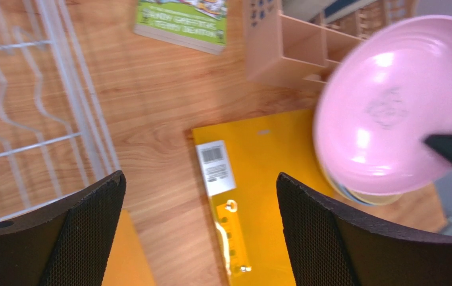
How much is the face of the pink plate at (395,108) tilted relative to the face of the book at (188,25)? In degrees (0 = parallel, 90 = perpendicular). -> 39°
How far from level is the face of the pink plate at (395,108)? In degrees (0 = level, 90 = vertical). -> 39°
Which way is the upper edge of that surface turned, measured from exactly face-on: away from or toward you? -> toward
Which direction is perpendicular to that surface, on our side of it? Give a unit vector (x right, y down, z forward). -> x=-0.01, y=0.32, z=-0.95
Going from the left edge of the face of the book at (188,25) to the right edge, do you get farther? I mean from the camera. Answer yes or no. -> yes
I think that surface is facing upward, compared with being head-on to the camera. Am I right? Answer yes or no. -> yes
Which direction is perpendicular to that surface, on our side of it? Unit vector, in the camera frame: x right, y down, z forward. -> x=0.46, y=-0.14, z=-0.88
